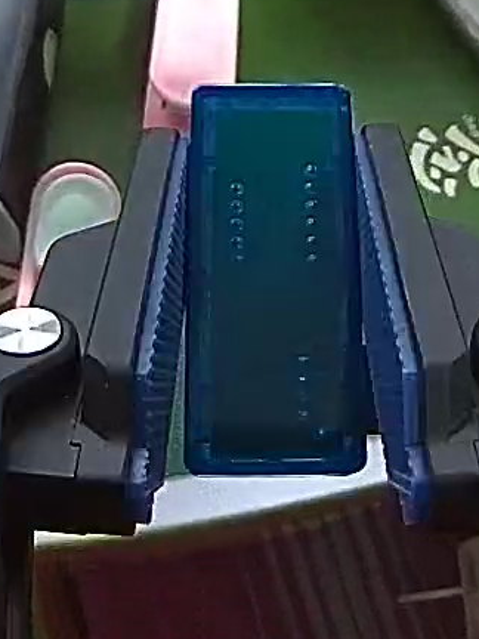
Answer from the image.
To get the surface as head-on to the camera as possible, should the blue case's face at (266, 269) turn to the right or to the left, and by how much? turn it to the right by 1 degree
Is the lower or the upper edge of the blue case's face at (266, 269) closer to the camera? the lower edge
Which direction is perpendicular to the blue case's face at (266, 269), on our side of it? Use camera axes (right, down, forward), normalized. [-0.04, -0.12, -0.99]
